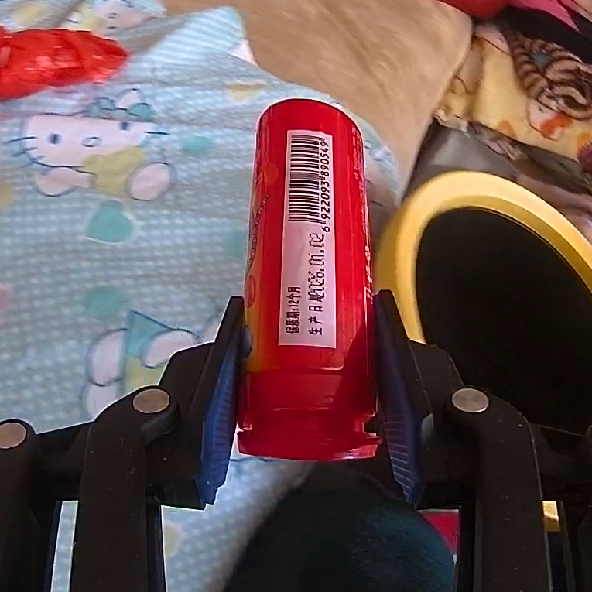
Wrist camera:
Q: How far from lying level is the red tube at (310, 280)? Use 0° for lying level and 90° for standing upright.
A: 15°
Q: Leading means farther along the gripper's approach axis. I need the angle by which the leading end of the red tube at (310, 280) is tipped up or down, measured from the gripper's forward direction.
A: 46° up
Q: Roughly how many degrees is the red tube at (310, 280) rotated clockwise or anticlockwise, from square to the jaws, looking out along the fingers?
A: 1° clockwise
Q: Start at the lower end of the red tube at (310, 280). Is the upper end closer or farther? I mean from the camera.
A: farther
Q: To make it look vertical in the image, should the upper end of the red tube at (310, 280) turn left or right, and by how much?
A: 0°
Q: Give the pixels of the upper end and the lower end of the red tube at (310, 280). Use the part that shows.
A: (311, 99) and (309, 460)
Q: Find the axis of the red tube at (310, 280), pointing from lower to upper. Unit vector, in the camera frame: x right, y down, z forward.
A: [0.01, -0.96, 0.29]
